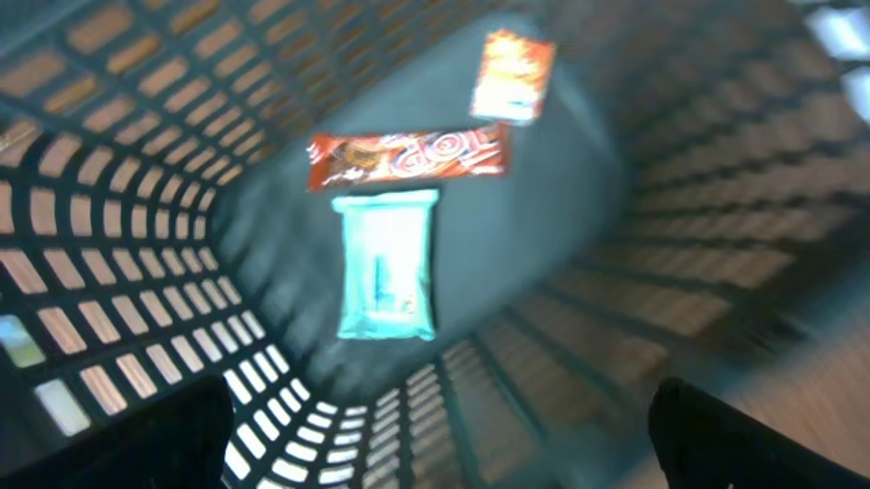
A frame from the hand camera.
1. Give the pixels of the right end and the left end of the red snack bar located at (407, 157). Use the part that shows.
(508, 150) and (305, 164)
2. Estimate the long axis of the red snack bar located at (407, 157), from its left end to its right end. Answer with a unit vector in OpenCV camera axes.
x=1.00, y=-0.07, z=-0.01
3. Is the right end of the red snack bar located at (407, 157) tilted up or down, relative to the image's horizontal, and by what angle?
up by 4 degrees
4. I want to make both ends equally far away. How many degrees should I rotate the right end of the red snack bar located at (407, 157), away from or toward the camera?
turn it away from the camera by 3 degrees
